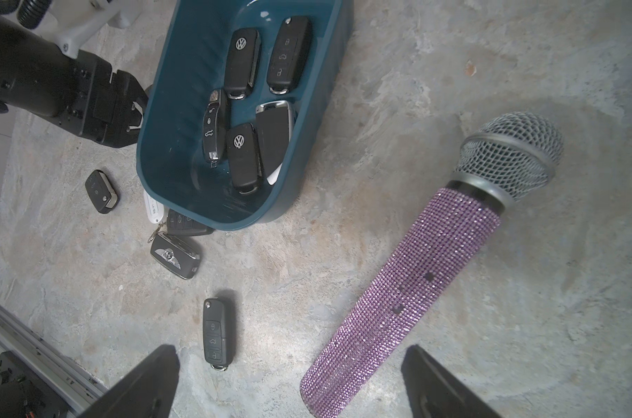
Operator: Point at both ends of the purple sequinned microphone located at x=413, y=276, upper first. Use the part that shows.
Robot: x=542, y=117 and x=307, y=407
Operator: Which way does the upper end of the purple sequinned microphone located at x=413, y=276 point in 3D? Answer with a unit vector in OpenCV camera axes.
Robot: [0.56, -0.82, -0.13]
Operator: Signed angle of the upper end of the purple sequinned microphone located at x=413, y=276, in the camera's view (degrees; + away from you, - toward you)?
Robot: -9
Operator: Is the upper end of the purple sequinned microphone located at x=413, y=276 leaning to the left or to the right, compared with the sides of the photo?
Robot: Right.
